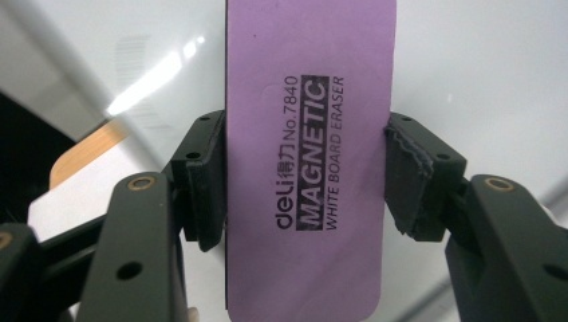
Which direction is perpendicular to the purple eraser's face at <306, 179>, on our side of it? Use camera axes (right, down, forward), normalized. [0.12, 0.10, -0.99]
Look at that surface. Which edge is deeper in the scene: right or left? Right.
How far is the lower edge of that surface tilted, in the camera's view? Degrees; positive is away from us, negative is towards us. 9
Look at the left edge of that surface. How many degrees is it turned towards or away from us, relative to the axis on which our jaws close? Towards by 7 degrees.
